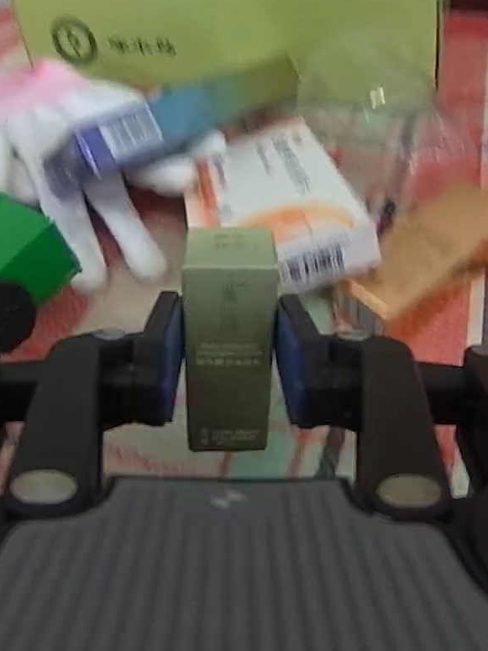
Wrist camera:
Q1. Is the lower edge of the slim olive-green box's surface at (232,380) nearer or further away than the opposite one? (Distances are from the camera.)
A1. Further away

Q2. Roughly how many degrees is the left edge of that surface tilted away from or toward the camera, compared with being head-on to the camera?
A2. 1° away from the camera

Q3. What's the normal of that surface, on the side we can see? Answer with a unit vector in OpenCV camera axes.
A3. (0.00, 0.41, -0.91)

